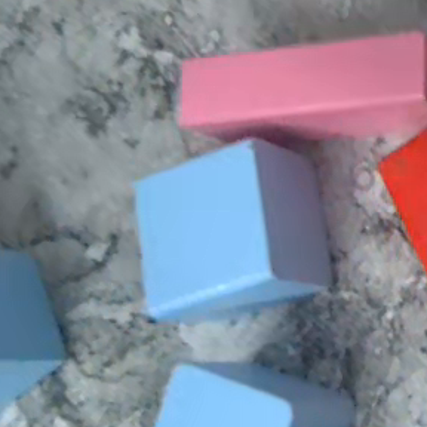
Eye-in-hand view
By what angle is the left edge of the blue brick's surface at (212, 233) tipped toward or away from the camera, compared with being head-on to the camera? 34 degrees away
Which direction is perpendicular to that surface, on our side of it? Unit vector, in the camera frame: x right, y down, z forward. (-0.55, -0.11, -0.83)
